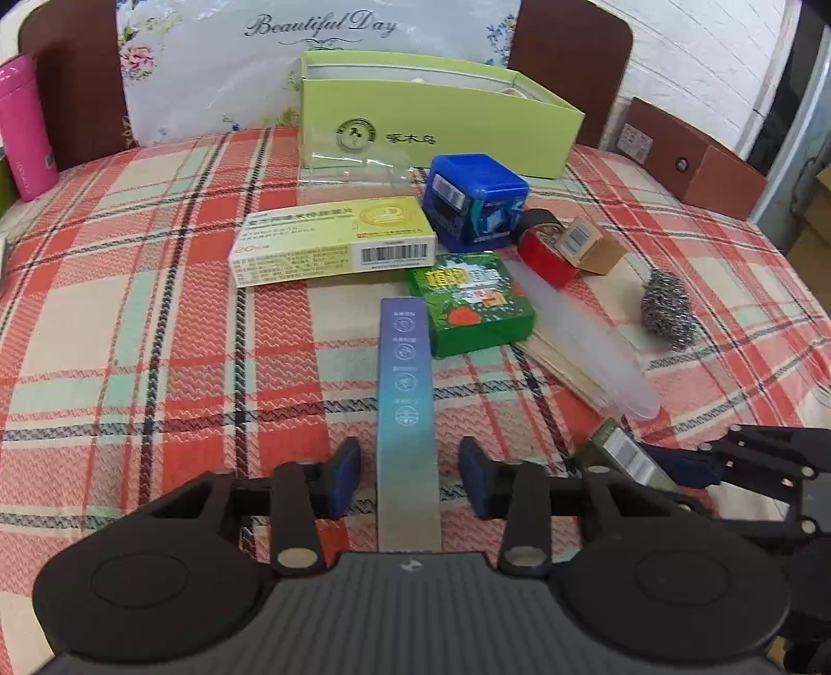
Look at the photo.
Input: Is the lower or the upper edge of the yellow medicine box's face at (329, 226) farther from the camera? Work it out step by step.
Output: Normal (right, down, forward): (0.01, -0.74, -0.68)
Result: upper
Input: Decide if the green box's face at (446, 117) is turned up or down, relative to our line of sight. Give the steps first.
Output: Normal (right, down, forward): (0.24, 0.80, -0.55)
Result: down
